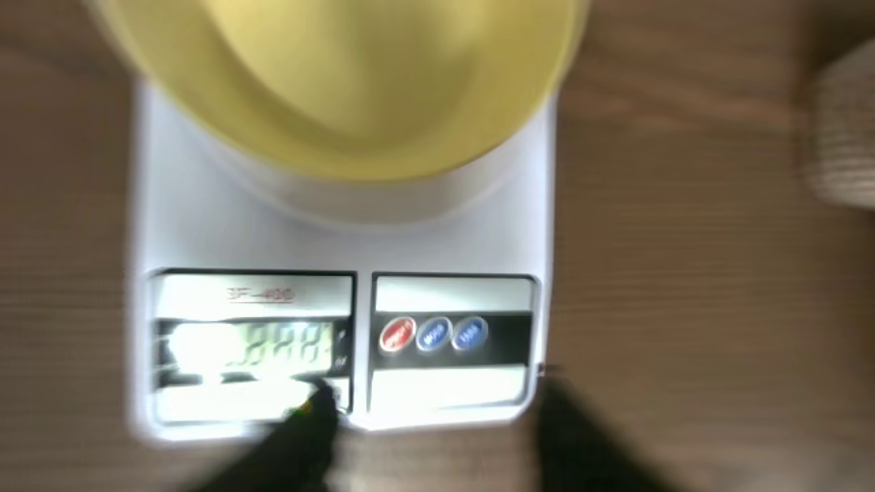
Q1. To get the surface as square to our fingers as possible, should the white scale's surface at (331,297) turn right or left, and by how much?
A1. Turn it 16° left

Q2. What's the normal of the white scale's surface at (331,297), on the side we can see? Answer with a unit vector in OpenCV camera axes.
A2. (0.25, 0.07, -0.97)

